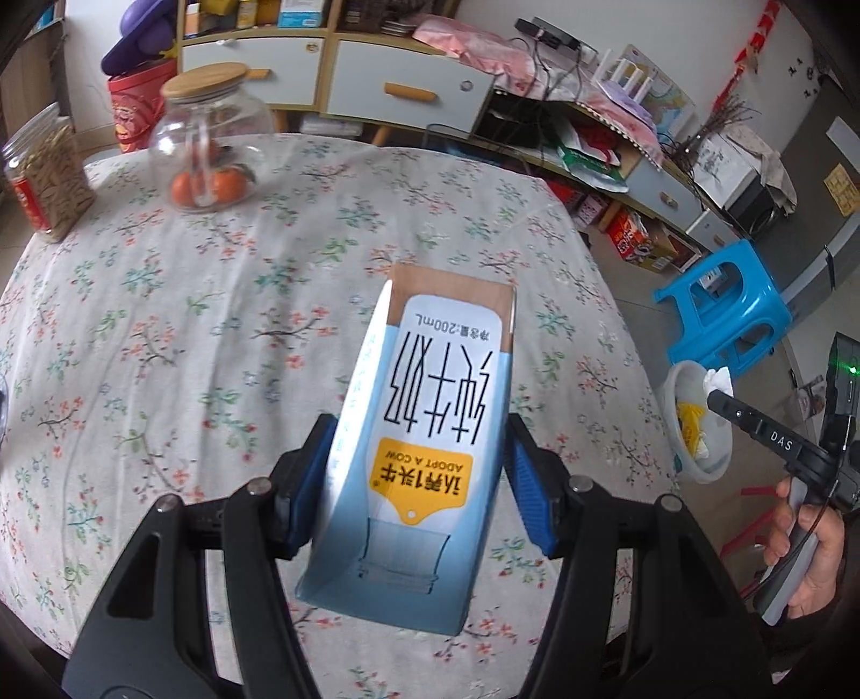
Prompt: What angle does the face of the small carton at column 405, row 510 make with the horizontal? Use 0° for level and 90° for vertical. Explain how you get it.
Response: Normal (right, down, forward): x=0.13, y=-0.44, z=-0.89
Up: x=0.31, y=-0.46, z=-0.84
Result: 11°

